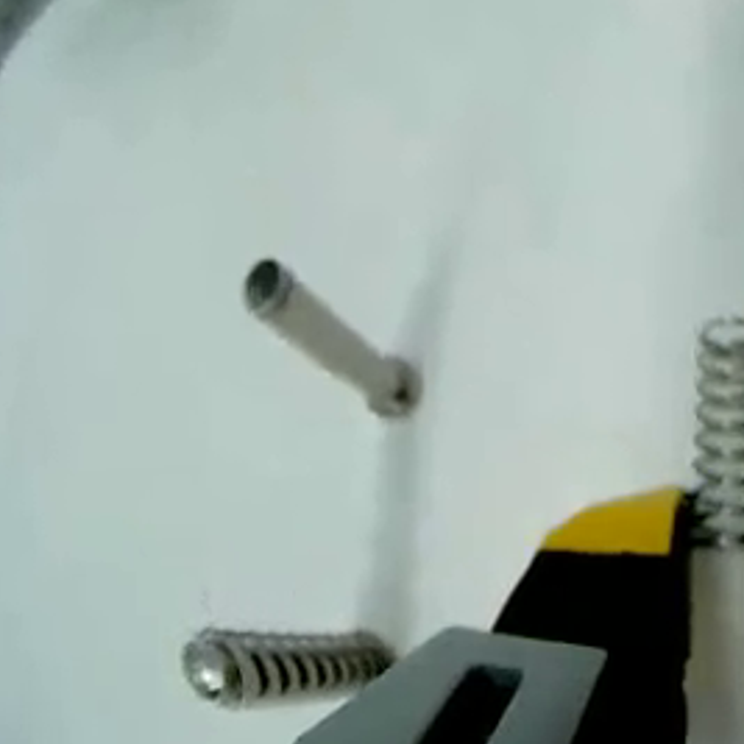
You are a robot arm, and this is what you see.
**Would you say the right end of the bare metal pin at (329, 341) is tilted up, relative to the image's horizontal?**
no

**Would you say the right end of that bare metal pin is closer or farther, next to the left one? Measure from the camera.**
farther

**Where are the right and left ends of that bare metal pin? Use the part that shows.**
(414, 404) and (248, 272)

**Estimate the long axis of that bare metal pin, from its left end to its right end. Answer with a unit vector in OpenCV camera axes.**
x=0.49, y=0.34, z=0.81

